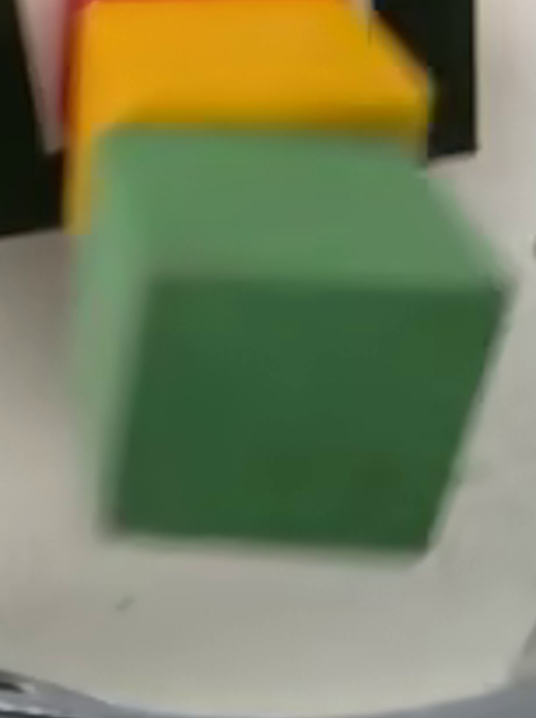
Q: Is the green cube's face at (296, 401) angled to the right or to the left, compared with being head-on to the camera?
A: To the right
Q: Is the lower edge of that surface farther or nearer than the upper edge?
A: Farther
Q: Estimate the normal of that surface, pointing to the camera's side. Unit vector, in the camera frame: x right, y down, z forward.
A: x=0.17, y=0.55, z=-0.82
